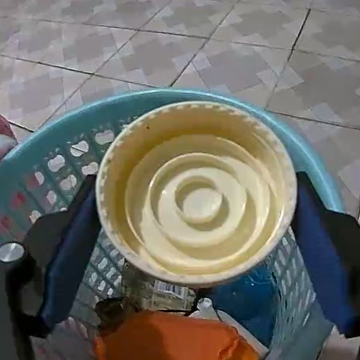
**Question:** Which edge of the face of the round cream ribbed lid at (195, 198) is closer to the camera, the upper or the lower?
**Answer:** lower

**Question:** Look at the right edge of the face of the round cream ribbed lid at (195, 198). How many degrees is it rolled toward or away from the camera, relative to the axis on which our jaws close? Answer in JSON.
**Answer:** {"direction": "toward", "degrees": 2}

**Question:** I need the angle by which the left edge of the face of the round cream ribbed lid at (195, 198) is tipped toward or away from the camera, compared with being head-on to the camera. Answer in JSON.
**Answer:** {"direction": "away", "degrees": 2}

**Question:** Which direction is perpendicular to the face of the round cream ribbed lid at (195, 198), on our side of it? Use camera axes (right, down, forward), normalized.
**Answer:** x=-0.07, y=-0.23, z=-0.97

